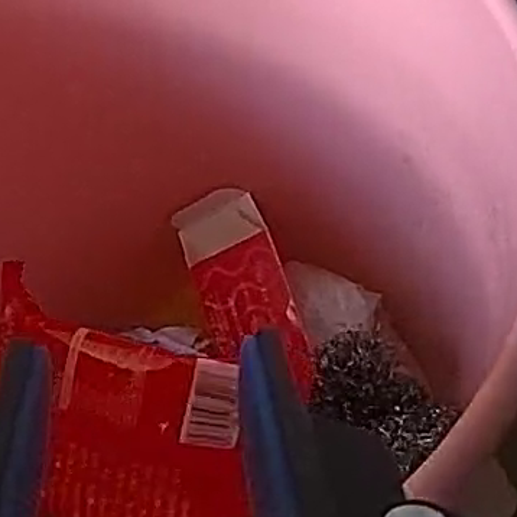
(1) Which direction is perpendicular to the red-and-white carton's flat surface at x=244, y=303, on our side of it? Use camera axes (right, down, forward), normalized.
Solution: [-0.34, -0.22, -0.91]
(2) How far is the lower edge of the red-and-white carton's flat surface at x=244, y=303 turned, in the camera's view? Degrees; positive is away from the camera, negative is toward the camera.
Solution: -11
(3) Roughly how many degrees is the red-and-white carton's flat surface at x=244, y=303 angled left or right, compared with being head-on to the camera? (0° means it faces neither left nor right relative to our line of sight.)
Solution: left by 21°
